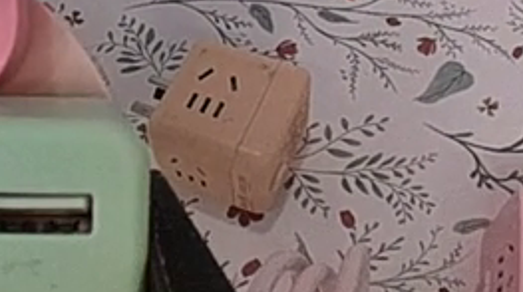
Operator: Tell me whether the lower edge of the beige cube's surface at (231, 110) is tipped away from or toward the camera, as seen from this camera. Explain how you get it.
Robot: Normal (right, down, forward): x=-0.02, y=-0.44, z=-0.90
Result: toward the camera
